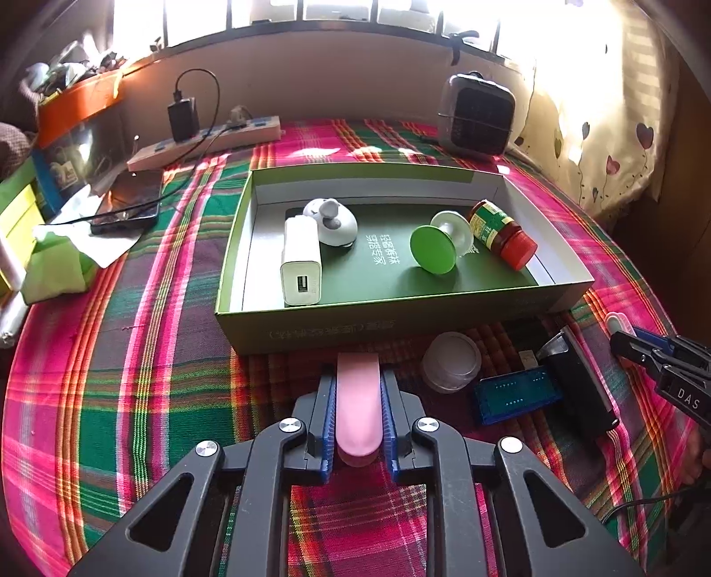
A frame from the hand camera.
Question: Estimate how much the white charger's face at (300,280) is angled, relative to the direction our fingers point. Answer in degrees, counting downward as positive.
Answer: 34

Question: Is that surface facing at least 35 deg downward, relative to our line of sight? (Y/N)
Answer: Y

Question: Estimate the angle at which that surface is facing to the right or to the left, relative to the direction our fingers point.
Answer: Right by 6 deg

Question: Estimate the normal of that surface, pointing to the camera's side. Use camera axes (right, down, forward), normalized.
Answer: (0.10, 0.72, -0.69)

